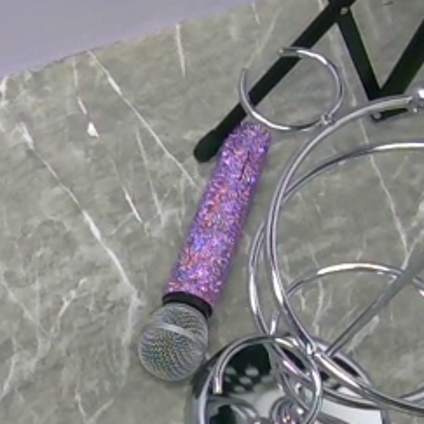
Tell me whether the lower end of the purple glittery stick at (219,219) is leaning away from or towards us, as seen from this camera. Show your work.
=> Ends: lower (188,309); upper (252,123)
Axis, upper to lower (right, down, forward): [-0.24, 0.74, -0.62]
Result: Towards.
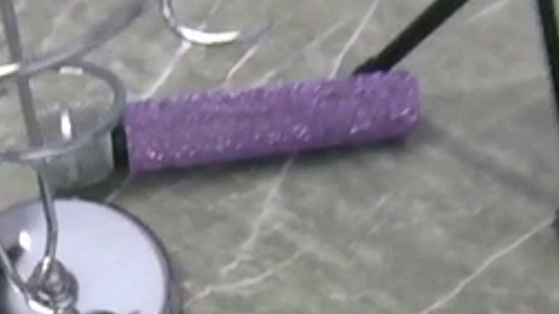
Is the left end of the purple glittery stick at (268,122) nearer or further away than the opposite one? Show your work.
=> Ends: left (125,142); right (418,101)
Axis, right to left (right, down, forward): [-0.97, 0.10, -0.22]
Result: Nearer.
